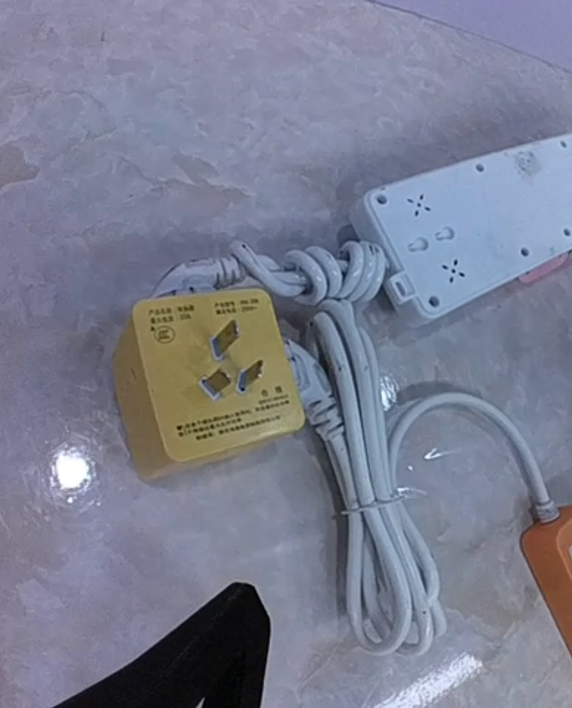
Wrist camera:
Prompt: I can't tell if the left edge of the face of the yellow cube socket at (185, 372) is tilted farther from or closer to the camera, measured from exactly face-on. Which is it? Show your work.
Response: Normal (right, down, forward): [0.44, -0.30, -0.85]
Result: Closer.

